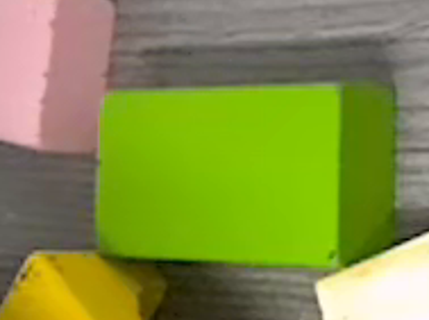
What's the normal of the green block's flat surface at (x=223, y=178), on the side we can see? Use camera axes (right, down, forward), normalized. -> (-0.71, -0.03, -0.71)
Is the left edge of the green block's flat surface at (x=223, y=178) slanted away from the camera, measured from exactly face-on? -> yes
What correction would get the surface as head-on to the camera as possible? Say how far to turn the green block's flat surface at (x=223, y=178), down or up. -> turn it down by 2 degrees
